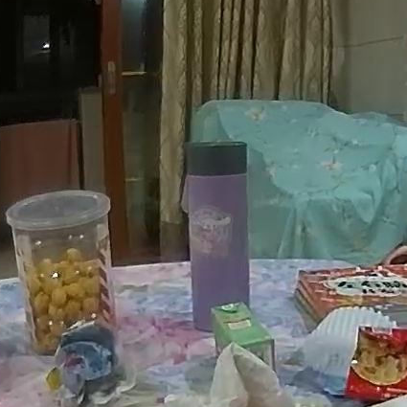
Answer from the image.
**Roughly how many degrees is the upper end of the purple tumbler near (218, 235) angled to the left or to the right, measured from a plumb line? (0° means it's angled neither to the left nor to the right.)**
1 degree right

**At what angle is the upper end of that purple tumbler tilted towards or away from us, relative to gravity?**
0 degrees

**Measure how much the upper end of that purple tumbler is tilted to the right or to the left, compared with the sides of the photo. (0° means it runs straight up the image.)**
0 degrees

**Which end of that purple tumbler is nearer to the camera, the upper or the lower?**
upper

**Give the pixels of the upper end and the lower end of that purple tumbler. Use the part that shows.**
(218, 142) and (218, 329)

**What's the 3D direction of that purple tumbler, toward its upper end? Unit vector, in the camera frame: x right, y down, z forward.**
x=-0.01, y=-0.99, z=-0.12

